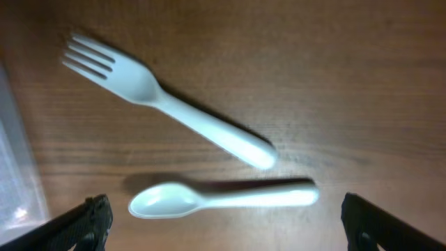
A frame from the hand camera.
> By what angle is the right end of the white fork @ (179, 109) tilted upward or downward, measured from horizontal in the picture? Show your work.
Ends: right (273, 164); left (67, 43)
Result: 30° downward
